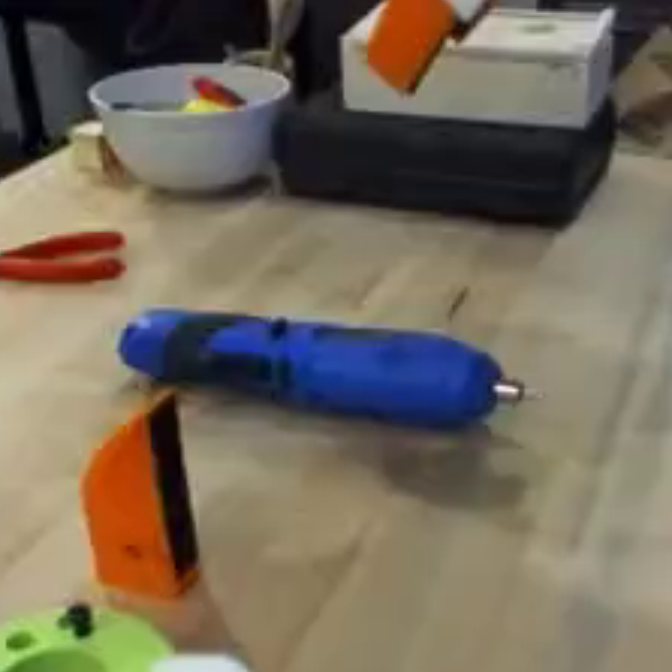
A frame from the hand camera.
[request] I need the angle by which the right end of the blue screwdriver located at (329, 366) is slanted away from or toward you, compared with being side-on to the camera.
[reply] 26 degrees toward me
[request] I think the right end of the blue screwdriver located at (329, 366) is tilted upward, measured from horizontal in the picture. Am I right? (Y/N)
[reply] N
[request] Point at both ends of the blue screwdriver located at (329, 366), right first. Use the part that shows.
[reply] (529, 395) and (120, 336)
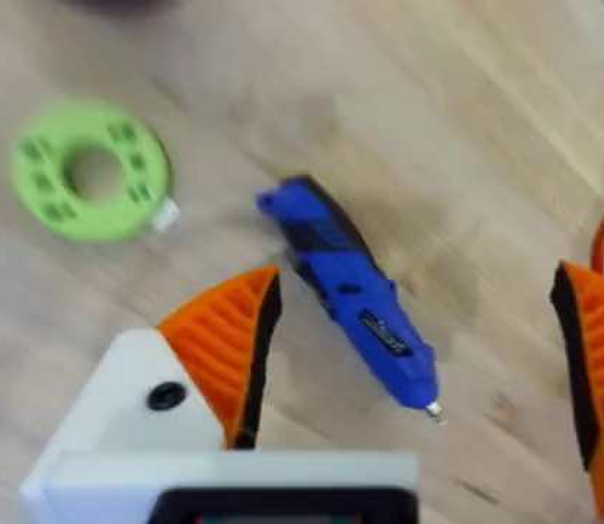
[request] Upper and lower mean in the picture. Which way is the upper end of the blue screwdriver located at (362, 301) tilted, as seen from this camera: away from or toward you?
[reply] toward me
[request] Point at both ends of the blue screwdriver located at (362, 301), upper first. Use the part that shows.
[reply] (285, 179) and (440, 424)
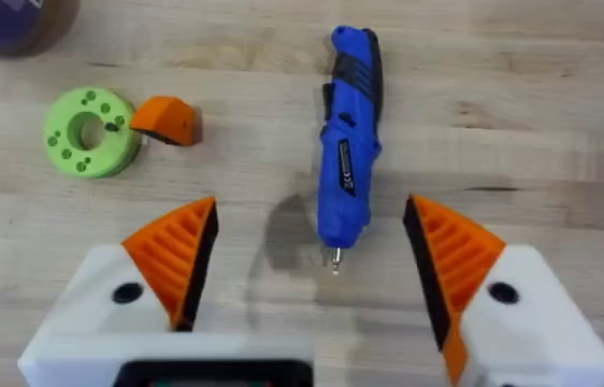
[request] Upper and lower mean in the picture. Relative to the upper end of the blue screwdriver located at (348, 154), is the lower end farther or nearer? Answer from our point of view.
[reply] nearer
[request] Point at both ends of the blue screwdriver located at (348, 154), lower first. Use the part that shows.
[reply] (333, 273) and (363, 27)
